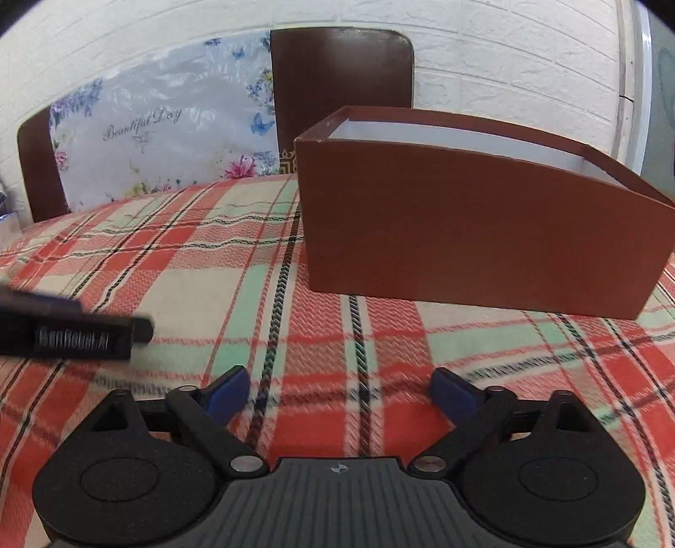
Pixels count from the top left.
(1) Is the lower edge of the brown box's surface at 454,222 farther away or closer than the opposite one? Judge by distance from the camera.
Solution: Farther away
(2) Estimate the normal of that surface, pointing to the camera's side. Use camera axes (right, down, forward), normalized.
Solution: [-0.16, 0.60, -0.78]
